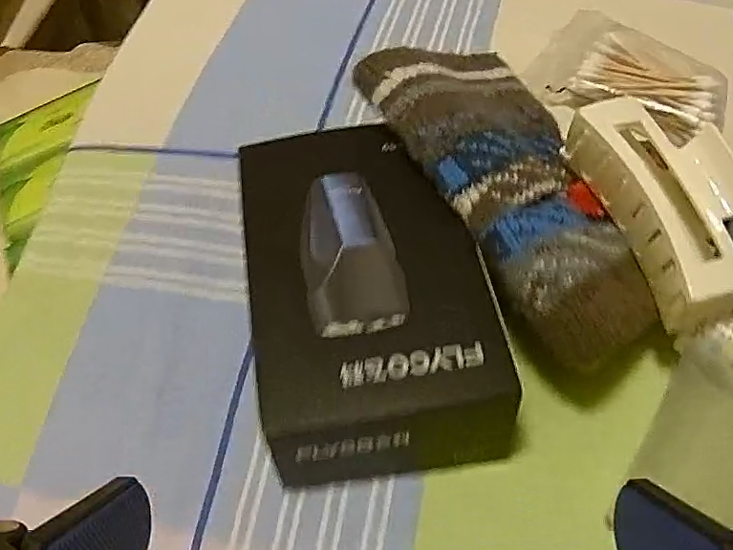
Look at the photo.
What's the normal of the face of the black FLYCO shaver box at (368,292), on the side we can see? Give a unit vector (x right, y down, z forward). (-0.05, -0.59, -0.81)
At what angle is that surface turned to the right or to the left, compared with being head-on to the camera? 3° left
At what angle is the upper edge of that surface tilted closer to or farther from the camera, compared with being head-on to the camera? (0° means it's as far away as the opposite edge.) 35° farther
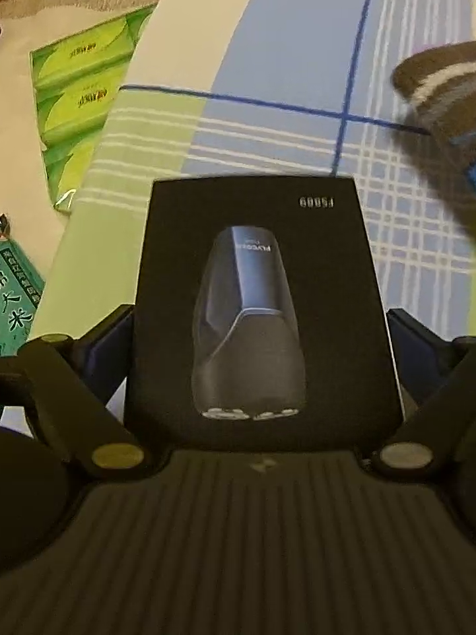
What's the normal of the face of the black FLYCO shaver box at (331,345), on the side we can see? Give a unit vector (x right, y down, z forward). (-0.04, -0.49, -0.87)
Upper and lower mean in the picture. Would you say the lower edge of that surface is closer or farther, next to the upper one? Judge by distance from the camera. closer
